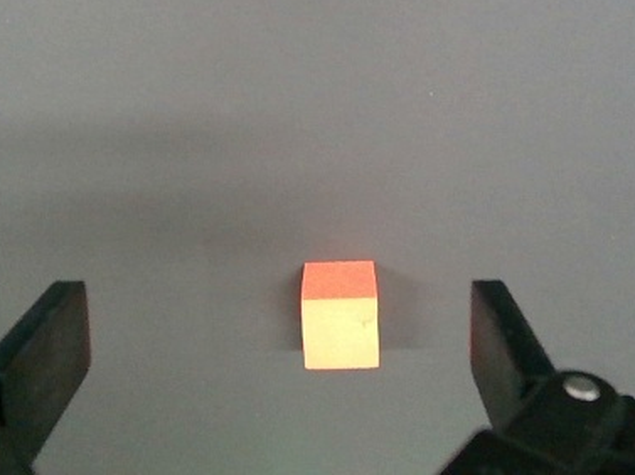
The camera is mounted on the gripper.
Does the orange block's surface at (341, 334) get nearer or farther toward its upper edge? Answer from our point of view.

Nearer.

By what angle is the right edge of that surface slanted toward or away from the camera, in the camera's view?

4 degrees away.

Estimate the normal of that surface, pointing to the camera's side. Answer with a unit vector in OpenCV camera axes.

x=0.04, y=0.39, z=-0.92

